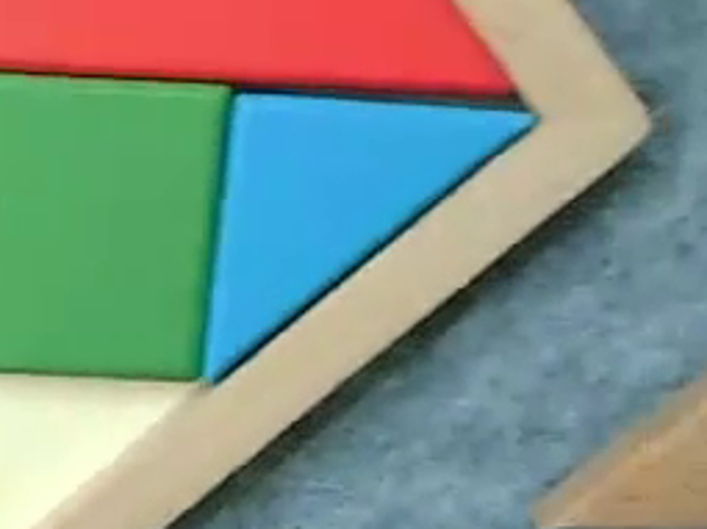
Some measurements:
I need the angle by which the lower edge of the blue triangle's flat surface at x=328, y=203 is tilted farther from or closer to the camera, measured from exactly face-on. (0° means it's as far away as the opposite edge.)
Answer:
6 deg farther.
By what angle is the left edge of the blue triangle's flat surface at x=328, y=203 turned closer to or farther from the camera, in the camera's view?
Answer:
6 deg closer.
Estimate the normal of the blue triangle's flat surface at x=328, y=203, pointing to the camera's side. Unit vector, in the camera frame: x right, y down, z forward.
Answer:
x=0.13, y=0.16, z=-0.98
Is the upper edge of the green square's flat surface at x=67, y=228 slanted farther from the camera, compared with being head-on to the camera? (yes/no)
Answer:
No.
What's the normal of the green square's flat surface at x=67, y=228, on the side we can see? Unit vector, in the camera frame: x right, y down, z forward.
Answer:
x=0.13, y=0.18, z=-0.98
